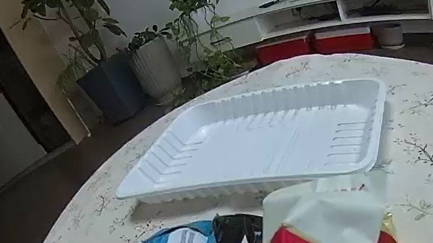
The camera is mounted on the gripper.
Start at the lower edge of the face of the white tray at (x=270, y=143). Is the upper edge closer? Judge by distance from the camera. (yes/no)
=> no
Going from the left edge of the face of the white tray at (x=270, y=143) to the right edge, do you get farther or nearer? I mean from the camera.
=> nearer
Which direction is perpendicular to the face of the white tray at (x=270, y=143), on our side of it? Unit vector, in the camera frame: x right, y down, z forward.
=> x=-0.40, y=-0.84, z=-0.37
